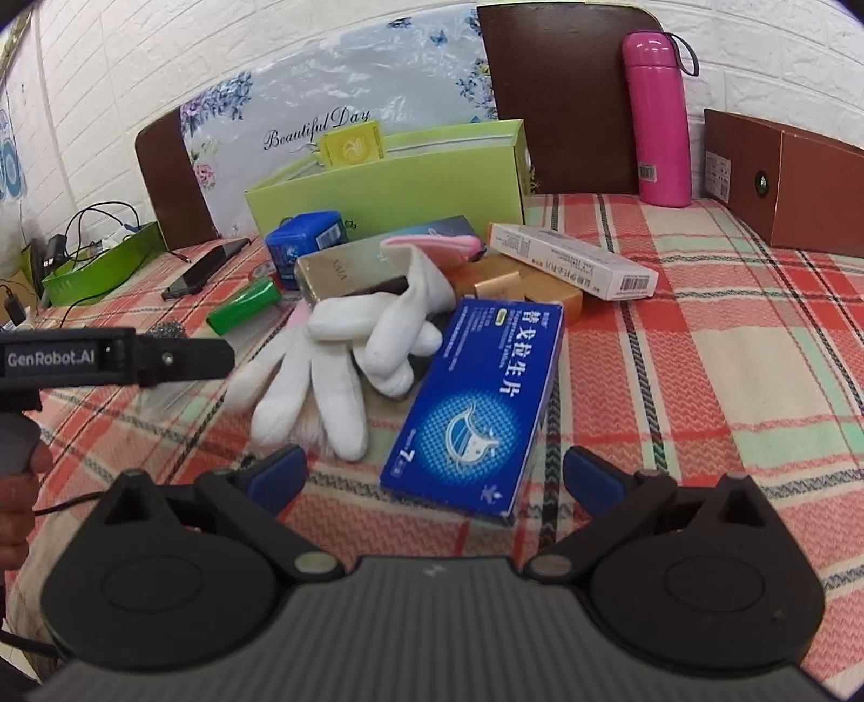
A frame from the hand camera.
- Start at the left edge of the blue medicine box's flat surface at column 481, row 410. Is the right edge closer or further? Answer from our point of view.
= closer
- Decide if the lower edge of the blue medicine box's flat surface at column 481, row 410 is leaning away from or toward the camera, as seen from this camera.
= toward
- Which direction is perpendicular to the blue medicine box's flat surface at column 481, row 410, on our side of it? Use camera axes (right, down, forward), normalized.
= [-0.27, -0.63, -0.73]
